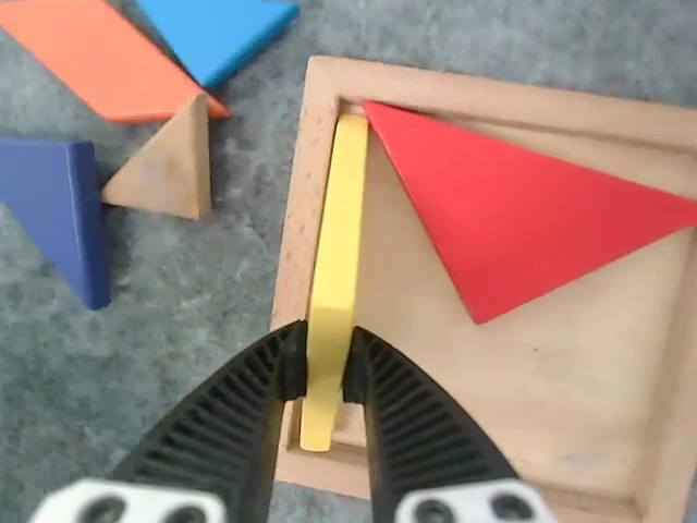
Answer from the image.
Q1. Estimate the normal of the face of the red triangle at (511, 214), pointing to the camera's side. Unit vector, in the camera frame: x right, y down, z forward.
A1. (-0.13, 0.11, -0.99)

